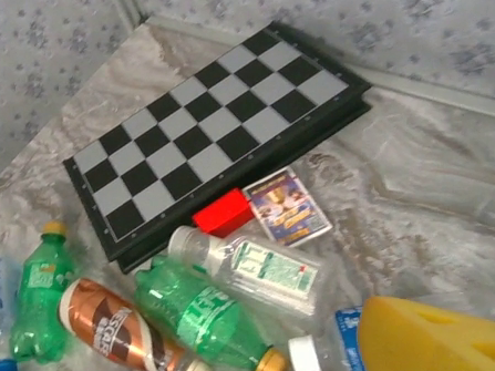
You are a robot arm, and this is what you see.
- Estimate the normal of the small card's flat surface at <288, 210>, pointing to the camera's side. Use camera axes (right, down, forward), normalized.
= (-0.17, -0.50, -0.85)
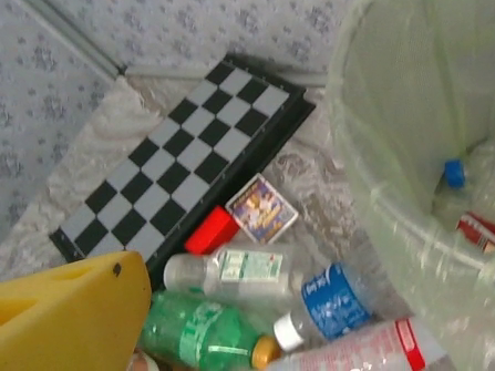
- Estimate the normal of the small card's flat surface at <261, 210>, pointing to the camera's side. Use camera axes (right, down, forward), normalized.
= (-0.45, -0.43, -0.78)
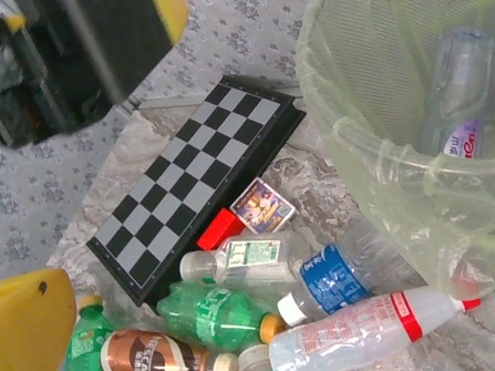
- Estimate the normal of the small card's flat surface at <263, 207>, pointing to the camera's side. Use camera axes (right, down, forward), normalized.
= (-0.50, -0.48, -0.72)
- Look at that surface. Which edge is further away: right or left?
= left
